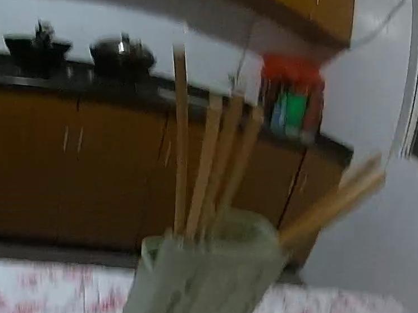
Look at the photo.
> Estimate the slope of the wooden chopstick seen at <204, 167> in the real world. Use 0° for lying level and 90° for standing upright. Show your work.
Ends: upper <216, 95>; lower <188, 239>
Axis, lower to upper (right, down, forward): (0.17, -0.76, -0.62)
Up: (0.31, -0.93, -0.18)
Result: 61 degrees
